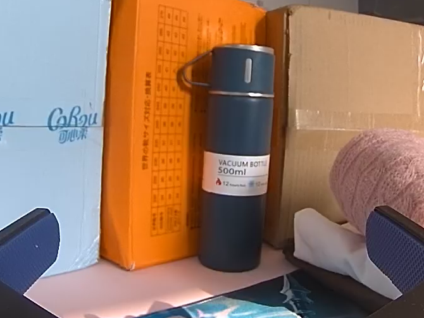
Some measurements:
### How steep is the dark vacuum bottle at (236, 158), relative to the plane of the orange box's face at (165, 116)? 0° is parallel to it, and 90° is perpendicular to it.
3°.

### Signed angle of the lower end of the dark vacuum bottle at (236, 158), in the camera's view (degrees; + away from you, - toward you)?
7

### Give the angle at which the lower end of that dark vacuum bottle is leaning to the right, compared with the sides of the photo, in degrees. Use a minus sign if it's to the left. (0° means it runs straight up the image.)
-5

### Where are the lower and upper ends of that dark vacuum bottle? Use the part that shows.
(225, 271) and (245, 44)

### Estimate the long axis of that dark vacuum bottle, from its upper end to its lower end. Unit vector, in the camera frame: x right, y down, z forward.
(-0.09, 0.99, 0.12)

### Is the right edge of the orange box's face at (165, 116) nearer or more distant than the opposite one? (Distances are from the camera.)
More distant.

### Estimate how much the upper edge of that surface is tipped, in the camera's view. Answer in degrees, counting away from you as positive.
-2

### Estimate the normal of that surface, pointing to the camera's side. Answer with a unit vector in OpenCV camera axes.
(0.72, 0.09, -0.69)

